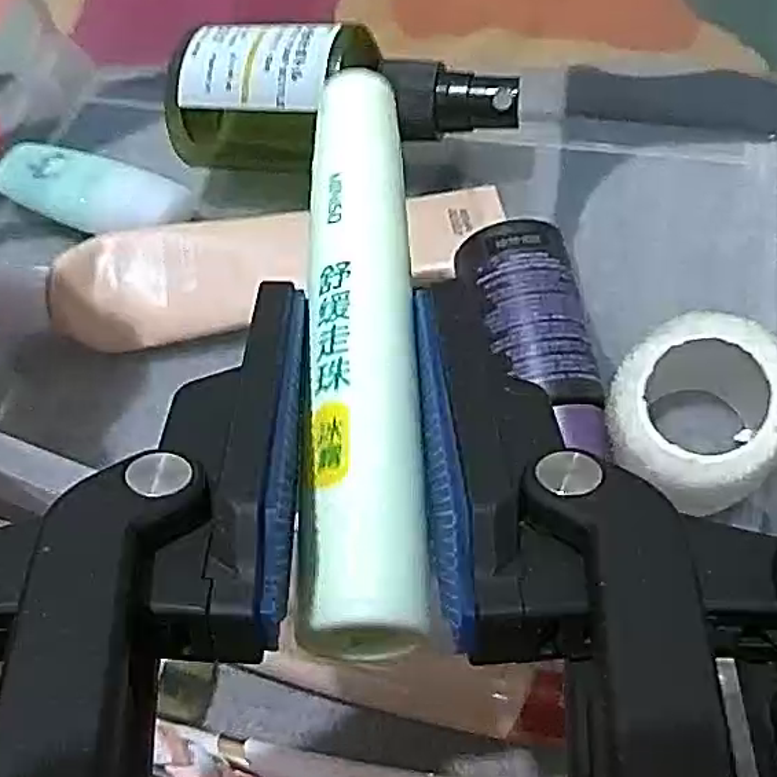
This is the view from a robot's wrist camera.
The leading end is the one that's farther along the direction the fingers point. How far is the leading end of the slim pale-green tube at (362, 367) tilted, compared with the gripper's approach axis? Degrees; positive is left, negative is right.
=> -1
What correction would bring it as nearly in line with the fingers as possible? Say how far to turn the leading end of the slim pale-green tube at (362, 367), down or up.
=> turn it down by 25°
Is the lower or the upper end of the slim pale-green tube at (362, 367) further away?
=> upper
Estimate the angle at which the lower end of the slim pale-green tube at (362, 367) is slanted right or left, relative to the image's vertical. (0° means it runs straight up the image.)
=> 0°
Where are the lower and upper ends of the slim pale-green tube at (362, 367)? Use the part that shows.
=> (363, 660) and (360, 70)
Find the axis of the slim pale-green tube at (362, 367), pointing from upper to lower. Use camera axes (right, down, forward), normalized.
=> [0.02, 0.86, -0.51]
